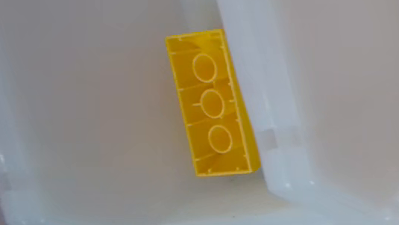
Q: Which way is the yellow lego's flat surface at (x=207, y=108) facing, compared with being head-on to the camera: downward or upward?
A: Downward.
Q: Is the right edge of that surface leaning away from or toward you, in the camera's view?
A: Toward me.
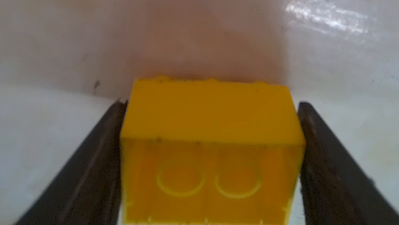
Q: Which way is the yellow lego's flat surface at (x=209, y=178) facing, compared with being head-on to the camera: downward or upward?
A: Downward.
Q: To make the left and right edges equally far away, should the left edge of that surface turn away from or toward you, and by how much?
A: Turn it 2° away from me.
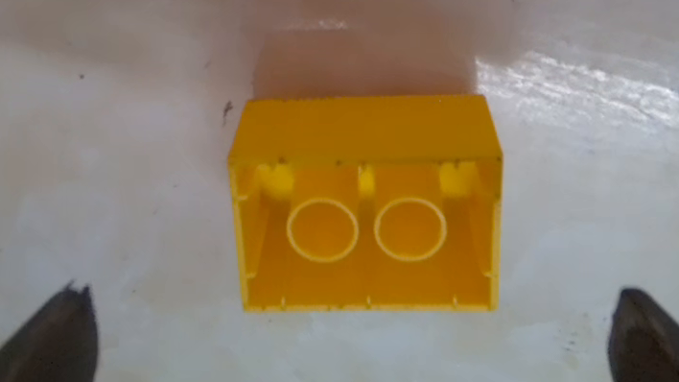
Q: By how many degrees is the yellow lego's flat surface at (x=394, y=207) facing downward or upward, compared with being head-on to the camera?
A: 35° downward.
